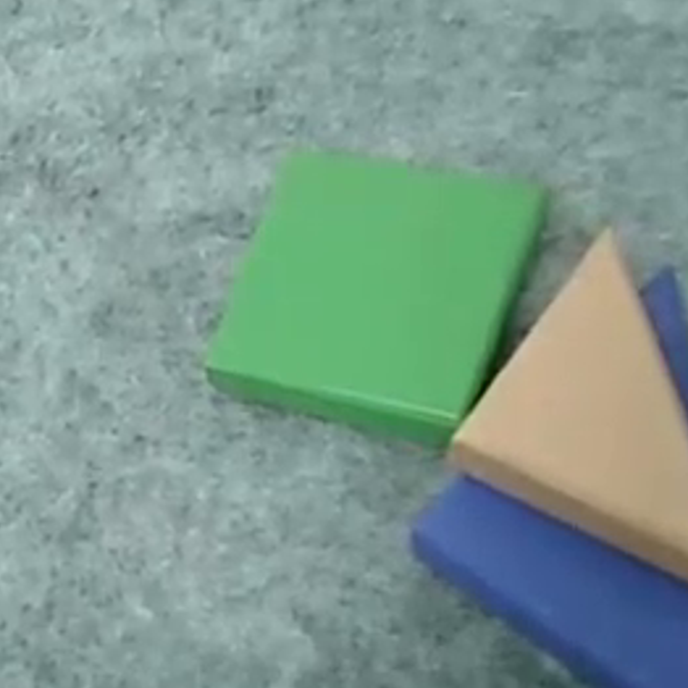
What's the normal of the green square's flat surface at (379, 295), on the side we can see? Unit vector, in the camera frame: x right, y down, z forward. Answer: [-0.02, -0.48, -0.88]
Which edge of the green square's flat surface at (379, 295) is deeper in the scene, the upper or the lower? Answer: the upper edge
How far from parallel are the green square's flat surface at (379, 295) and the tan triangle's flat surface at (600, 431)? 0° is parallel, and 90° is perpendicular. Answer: 2°
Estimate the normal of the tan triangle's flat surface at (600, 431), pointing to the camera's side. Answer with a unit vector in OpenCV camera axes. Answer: [-0.03, -0.50, -0.86]
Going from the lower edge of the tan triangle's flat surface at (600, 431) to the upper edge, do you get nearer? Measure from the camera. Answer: nope
